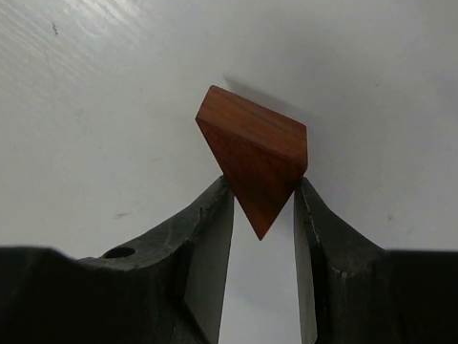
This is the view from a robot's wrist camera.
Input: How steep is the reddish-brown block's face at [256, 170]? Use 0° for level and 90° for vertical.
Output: 16 degrees
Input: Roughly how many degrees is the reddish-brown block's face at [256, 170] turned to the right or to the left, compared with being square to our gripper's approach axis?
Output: left by 6 degrees
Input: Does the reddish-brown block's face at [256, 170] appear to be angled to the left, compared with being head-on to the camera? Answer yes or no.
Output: yes
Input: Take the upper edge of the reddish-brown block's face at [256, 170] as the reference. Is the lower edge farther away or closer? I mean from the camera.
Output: farther away
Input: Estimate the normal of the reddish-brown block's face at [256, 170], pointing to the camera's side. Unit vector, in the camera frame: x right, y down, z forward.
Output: x=-0.21, y=0.65, z=-0.73
